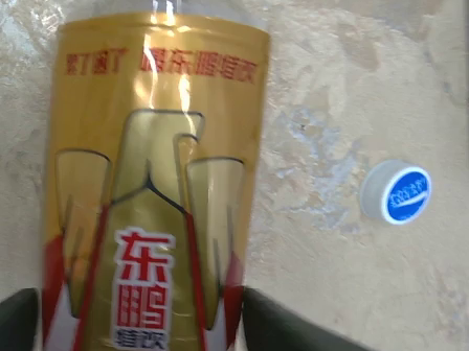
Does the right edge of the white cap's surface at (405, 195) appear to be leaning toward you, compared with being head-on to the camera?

No.

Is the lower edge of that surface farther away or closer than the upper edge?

Farther away.

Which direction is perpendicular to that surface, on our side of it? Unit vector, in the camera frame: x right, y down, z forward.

(0.42, 0.17, -0.89)

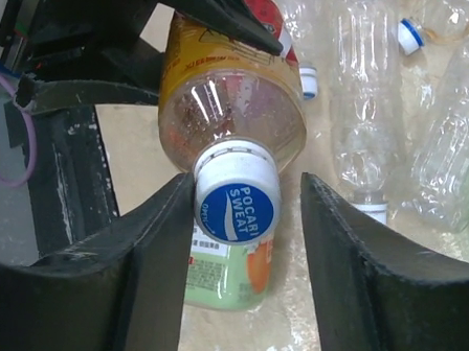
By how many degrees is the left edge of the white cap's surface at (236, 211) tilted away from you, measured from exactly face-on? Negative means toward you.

-1

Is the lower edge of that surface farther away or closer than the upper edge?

Farther away.

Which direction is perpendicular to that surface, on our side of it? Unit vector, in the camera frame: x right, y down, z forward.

(0.01, 0.45, -0.90)

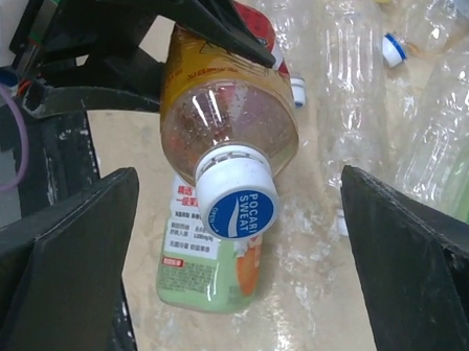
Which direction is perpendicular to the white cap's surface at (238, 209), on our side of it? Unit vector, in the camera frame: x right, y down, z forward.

(0.20, 0.55, -0.81)

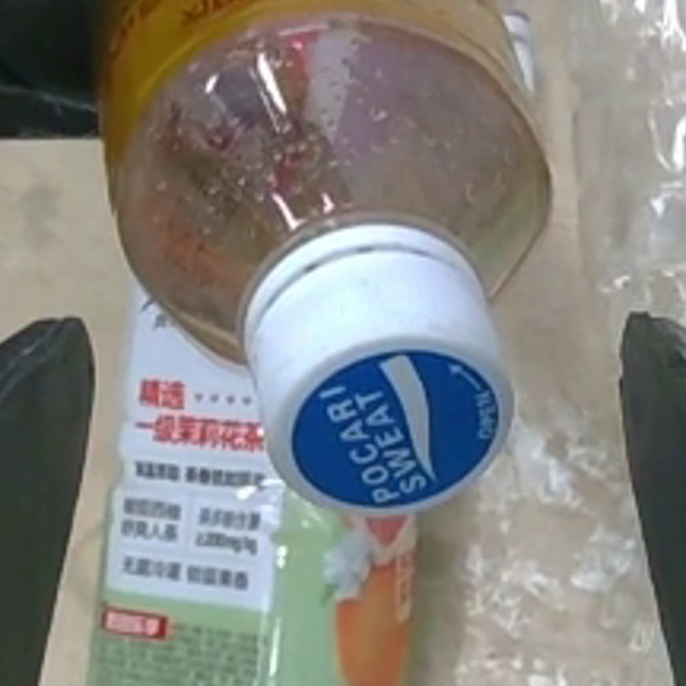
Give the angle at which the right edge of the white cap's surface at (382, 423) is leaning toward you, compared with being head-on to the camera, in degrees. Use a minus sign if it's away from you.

-9

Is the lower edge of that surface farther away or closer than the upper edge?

Farther away.

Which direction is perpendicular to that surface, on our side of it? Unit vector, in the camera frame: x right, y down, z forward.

(0.09, 0.56, -0.83)

